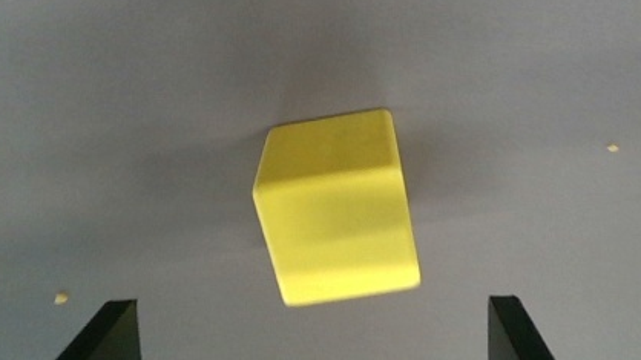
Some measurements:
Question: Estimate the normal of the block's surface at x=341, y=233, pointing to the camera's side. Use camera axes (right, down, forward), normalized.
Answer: x=-0.07, y=0.51, z=-0.86

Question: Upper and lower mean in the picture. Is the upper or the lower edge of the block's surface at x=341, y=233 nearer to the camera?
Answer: the upper edge

